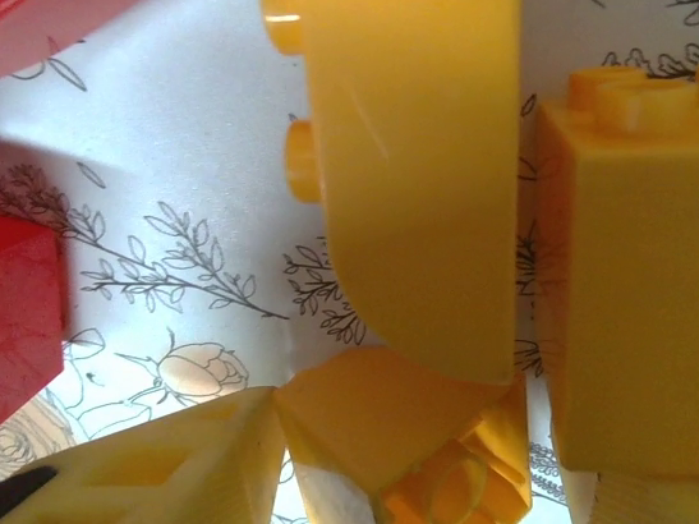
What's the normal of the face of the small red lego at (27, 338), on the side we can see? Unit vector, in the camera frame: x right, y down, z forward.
x=0.97, y=0.23, z=-0.11

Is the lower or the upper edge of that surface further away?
The lower edge

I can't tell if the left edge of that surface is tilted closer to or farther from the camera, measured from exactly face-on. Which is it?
Closer to the camera

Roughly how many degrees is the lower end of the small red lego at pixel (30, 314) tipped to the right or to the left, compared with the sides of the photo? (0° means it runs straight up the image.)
To the right by 1 deg

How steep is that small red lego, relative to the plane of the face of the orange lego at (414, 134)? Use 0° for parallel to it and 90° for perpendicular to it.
8 deg

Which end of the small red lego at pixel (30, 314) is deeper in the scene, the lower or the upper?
The lower end

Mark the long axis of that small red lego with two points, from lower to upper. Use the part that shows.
(32, 415) and (29, 217)

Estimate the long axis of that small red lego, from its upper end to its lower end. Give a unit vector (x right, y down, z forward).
x=-0.14, y=0.93, z=0.35

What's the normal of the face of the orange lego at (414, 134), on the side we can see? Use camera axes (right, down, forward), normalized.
x=-0.23, y=0.45, z=-0.86

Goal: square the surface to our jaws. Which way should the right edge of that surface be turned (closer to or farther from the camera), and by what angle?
Turn it farther from the camera by 7 deg

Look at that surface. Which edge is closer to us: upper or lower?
The upper edge

